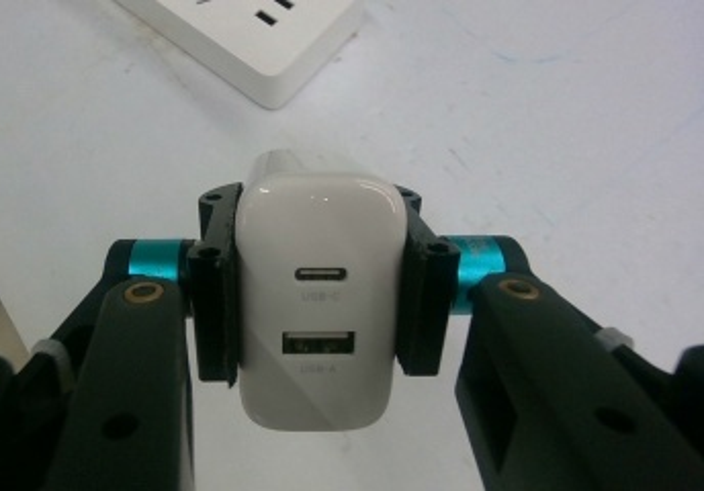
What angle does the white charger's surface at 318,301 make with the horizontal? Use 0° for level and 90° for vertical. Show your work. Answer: Normal (right, down, forward): x=0.14, y=0.25, z=-0.96
Up: x=0.15, y=-0.30, z=-0.94
Result: 32°.
